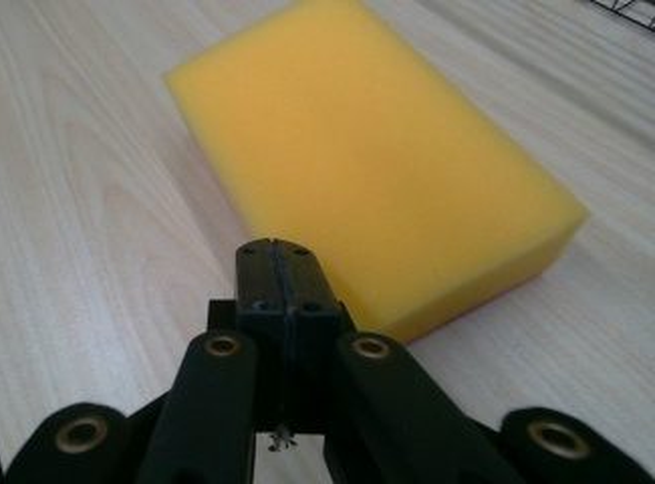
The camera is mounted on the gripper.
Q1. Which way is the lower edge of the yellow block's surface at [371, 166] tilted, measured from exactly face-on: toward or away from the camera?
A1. Toward the camera

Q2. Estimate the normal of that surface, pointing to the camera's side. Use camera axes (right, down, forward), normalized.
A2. x=-0.03, y=-0.41, z=-0.91

